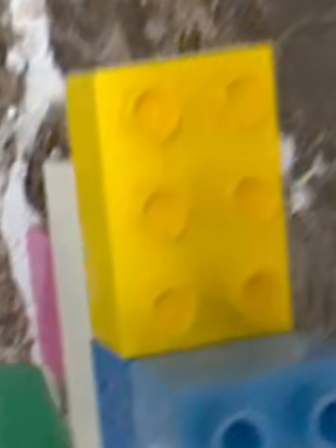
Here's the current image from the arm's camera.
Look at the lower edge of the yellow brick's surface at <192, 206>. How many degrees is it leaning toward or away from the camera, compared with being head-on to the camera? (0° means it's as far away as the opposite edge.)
Away from the camera by 2°.
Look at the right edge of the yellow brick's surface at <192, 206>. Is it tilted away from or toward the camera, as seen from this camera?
Away from the camera.
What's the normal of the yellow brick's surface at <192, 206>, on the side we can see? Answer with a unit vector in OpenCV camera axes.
(0.39, 0.05, -0.92)
